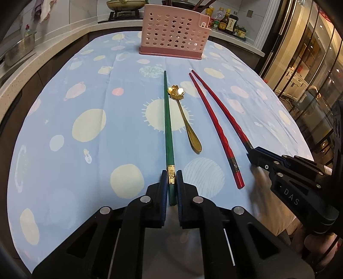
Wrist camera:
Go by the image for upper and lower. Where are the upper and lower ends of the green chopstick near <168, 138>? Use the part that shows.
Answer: <164, 70> and <173, 205>
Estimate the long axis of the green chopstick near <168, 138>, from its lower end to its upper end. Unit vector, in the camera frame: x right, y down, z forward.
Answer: x=-0.06, y=-0.83, z=0.56
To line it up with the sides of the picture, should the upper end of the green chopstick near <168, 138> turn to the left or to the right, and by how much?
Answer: Turn it to the right by 4 deg.
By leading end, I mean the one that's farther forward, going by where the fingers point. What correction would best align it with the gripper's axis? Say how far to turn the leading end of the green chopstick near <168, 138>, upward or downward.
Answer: Turn it downward by 41 deg.
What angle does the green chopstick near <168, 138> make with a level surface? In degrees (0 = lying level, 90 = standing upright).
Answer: 1 deg.
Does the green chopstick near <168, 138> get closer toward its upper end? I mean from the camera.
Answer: No.
